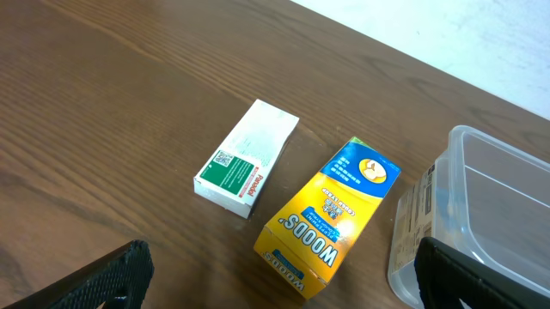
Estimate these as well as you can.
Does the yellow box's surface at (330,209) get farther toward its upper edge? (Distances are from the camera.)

yes

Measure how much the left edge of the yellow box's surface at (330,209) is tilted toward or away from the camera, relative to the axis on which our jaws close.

toward by 13°

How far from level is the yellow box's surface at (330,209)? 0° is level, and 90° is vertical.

1°

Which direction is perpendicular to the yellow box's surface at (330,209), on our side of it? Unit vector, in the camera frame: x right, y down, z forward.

(0.23, -0.62, -0.75)

